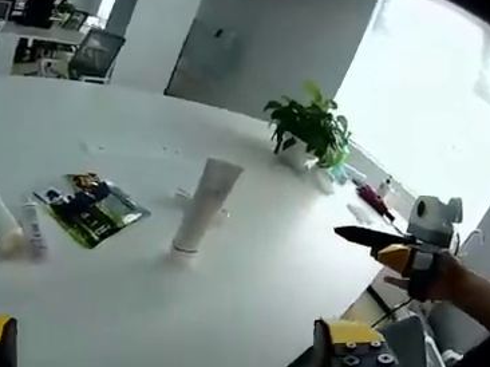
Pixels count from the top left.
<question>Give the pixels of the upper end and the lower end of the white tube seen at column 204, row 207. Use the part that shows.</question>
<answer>column 228, row 160 and column 179, row 253</answer>
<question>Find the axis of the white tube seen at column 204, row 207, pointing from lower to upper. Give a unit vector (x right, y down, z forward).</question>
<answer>[0.47, -0.82, -0.34]</answer>
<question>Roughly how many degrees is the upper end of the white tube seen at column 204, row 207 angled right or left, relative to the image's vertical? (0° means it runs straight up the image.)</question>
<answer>right by 28 deg</answer>
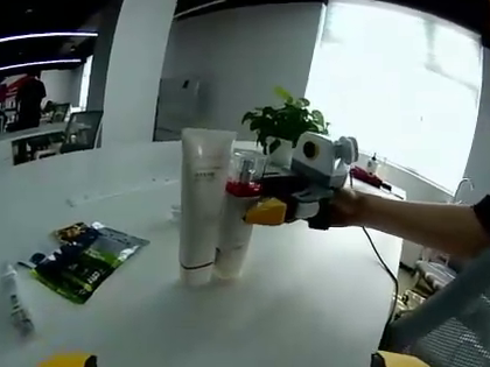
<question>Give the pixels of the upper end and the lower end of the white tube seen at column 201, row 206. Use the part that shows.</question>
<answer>column 209, row 129 and column 195, row 284</answer>
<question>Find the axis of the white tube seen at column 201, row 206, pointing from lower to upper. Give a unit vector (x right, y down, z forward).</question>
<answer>[0.15, -0.95, -0.26]</answer>
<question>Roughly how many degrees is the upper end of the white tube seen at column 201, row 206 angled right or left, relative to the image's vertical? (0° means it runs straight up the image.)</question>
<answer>right by 5 deg</answer>
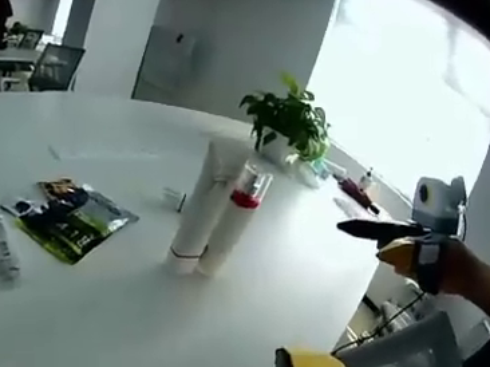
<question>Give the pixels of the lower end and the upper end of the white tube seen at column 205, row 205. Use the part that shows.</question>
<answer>column 175, row 271 and column 232, row 139</answer>
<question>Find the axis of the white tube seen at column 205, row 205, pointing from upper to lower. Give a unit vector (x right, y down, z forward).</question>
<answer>[-0.41, 0.86, 0.30]</answer>
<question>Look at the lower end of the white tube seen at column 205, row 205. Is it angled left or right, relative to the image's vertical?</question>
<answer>left</answer>
